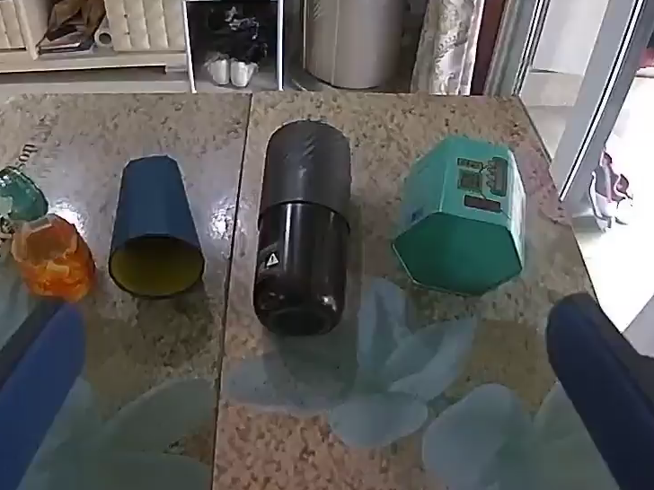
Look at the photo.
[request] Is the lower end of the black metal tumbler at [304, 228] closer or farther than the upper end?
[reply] Closer.
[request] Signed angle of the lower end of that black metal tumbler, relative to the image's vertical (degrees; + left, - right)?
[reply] 3
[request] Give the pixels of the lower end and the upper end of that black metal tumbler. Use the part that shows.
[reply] [298, 336] and [310, 120]
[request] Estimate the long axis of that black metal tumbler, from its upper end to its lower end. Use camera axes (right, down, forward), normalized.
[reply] x=-0.02, y=0.86, z=-0.52
